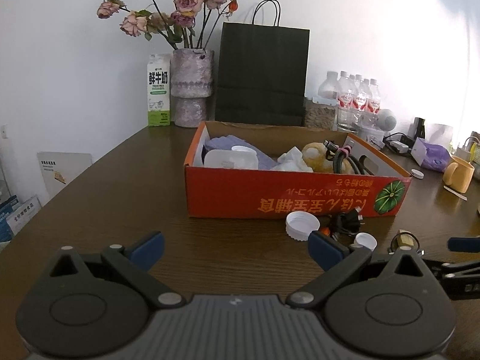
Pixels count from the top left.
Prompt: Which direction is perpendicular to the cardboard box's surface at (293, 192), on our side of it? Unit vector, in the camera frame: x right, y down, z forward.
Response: x=0.05, y=0.51, z=-0.86

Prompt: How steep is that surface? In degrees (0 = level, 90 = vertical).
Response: 87 deg

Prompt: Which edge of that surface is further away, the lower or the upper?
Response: lower

